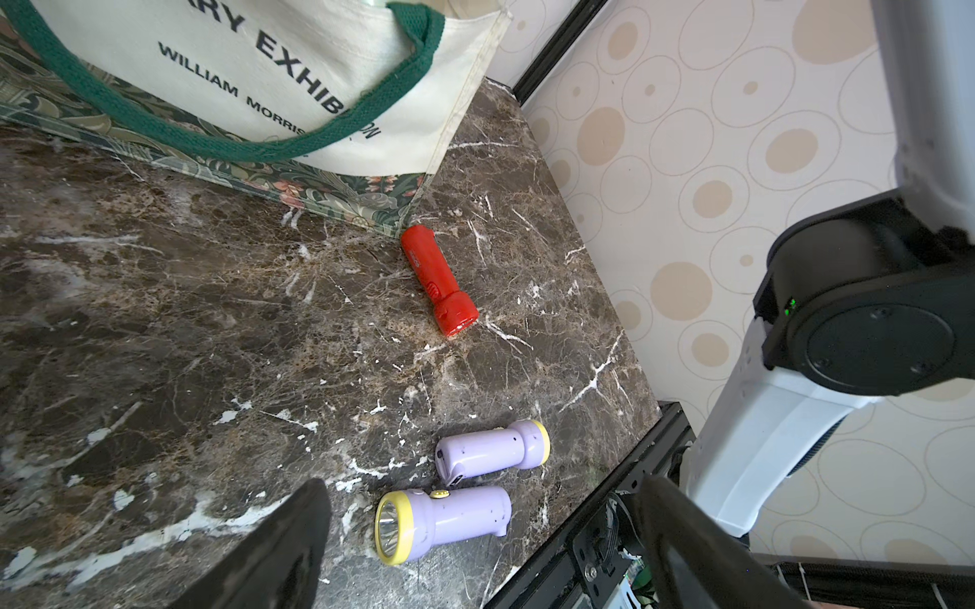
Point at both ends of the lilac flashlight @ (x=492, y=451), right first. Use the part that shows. (x=549, y=438) and (x=435, y=464)
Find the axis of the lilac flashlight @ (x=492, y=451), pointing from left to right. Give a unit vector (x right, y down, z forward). (0.81, 0.06, 0.58)
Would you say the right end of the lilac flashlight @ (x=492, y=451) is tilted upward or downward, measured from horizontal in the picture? upward
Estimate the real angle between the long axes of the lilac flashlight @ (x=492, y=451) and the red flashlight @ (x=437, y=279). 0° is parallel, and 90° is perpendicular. 69 deg
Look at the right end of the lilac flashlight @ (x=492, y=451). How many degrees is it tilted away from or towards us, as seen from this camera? 36 deg away from us
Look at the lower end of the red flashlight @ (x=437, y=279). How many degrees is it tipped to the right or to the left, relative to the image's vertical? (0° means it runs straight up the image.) 29 deg to the right
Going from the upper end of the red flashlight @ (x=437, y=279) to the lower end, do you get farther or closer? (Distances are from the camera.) closer
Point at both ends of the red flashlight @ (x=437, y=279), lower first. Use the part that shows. (x=464, y=329) and (x=409, y=228)
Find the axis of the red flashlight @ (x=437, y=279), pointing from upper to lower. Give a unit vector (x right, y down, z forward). (0.51, 0.84, -0.18)
